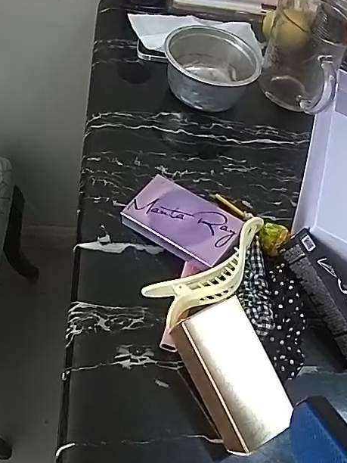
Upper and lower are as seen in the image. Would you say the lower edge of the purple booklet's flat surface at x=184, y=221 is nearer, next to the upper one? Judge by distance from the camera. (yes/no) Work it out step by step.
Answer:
Normal (right, down, forward): [-0.04, -0.57, -0.82]
Result: Yes.
